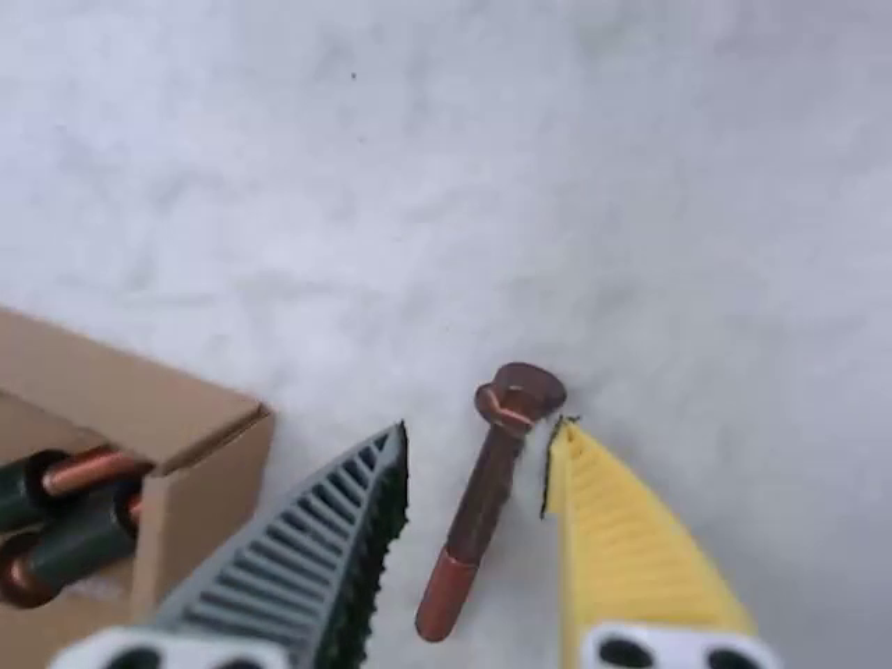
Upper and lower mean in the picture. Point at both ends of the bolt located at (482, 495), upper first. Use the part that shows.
(530, 364) and (429, 642)
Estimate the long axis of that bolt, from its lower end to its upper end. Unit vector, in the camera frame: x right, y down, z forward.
x=0.30, y=-0.92, z=-0.27
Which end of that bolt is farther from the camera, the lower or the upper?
Lower
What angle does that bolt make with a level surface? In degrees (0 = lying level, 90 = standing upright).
0 degrees
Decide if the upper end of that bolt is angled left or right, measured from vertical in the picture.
Right
